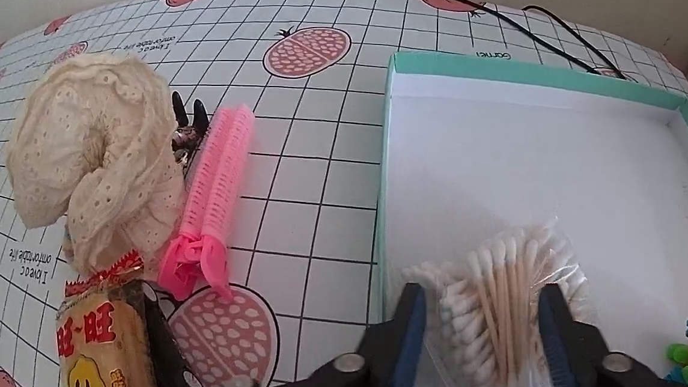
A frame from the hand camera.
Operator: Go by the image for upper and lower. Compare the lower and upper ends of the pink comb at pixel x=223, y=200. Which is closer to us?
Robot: Lower.
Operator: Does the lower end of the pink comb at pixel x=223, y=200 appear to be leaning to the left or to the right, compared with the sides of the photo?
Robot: Left.
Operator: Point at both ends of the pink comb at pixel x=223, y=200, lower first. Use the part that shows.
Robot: x=209, y=296 and x=248, y=106
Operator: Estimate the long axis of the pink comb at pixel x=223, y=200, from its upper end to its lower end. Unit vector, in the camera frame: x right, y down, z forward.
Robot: [-0.01, 0.81, -0.58]
